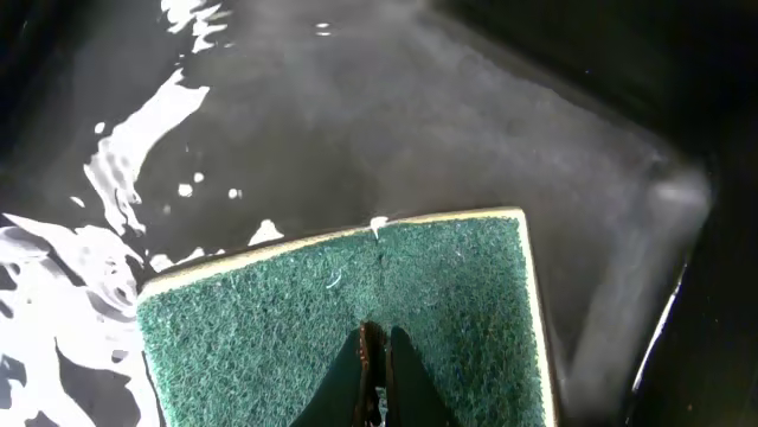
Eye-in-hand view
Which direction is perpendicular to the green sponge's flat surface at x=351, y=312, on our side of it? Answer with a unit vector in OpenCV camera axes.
x=0.01, y=0.03, z=-1.00

